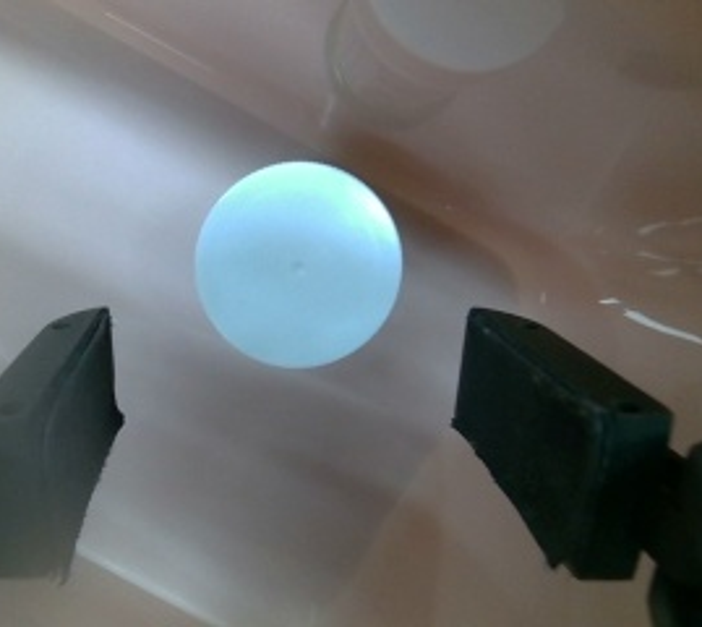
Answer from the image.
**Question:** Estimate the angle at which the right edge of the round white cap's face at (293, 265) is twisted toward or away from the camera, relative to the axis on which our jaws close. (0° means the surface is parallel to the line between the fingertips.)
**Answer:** Toward by 4 deg.

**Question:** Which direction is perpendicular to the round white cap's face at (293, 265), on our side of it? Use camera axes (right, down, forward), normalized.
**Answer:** x=0.14, y=0.12, z=-0.98

